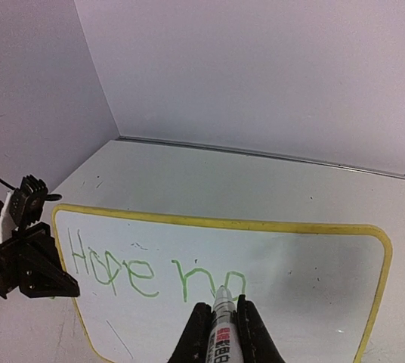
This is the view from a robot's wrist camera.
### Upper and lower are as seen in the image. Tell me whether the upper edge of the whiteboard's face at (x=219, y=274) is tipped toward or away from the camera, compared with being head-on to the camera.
Toward.

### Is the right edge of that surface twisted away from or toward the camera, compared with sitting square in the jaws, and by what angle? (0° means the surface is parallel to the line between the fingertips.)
Toward by 16 deg.

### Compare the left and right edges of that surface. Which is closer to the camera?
Right.

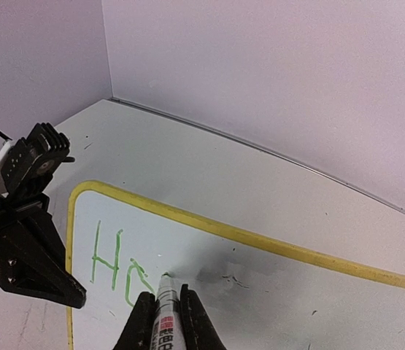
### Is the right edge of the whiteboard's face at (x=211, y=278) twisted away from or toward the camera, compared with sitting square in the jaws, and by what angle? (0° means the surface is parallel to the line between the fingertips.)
Toward by 22 deg.

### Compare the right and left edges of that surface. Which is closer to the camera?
Right.

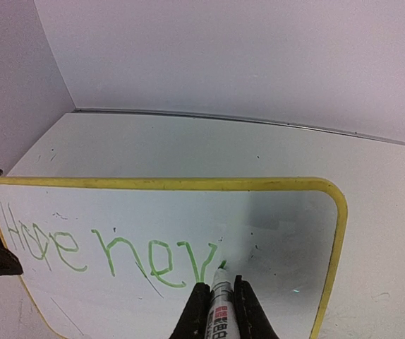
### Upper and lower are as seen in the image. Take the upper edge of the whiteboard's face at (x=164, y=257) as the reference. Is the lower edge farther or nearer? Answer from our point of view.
Farther.

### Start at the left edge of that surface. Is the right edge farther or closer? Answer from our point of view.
Closer.

